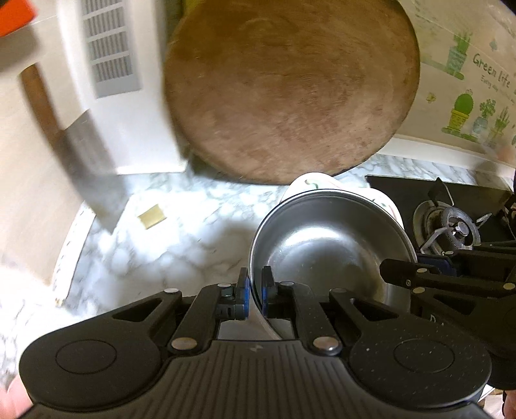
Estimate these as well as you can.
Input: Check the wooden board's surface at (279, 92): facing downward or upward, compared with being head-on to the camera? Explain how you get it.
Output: Normal (right, down, forward): (0.13, 0.79, -0.60)
Result: downward
